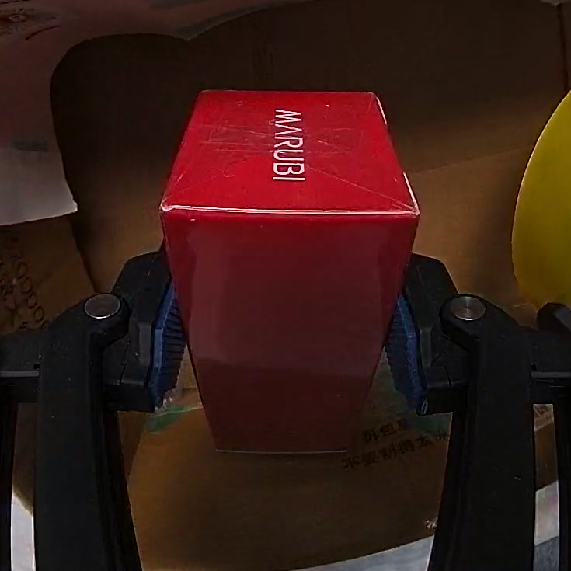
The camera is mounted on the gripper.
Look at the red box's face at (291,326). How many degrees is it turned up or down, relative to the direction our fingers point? 13 degrees down.
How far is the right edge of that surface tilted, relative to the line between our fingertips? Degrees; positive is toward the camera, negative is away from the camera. 0
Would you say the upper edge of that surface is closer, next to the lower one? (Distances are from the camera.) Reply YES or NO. YES
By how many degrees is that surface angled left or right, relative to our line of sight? 1 degree right.
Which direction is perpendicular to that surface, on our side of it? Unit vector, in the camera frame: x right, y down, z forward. [0.00, 0.77, -0.64]
